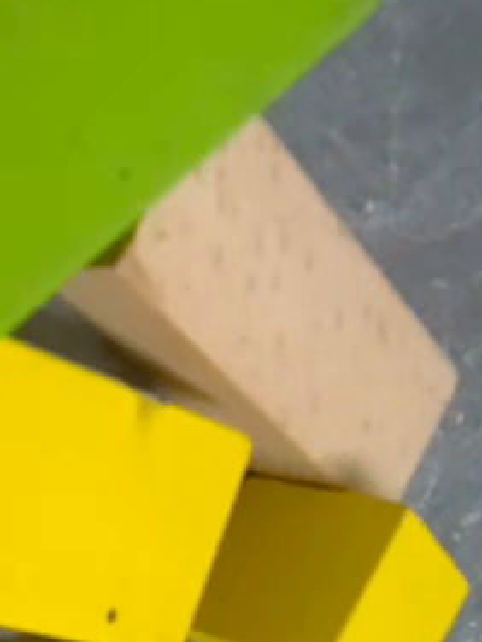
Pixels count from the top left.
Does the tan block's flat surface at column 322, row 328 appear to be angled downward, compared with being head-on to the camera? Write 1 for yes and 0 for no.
1
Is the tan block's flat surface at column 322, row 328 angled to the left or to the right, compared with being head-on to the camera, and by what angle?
57 degrees right
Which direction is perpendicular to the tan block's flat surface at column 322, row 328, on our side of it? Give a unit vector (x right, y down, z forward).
(0.80, 0.12, -0.58)
